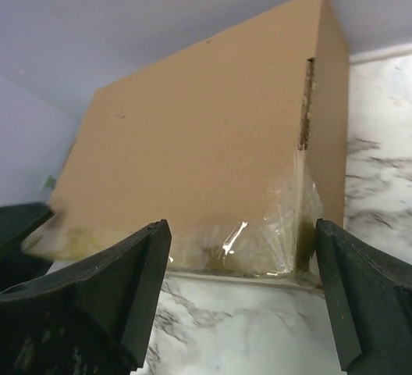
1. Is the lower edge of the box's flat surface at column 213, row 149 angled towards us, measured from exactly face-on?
yes
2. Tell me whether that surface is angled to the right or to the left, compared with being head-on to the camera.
to the left
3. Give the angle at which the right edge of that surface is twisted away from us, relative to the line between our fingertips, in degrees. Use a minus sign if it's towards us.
-32
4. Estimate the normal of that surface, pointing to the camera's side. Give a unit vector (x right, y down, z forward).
(-0.64, -0.38, -0.66)
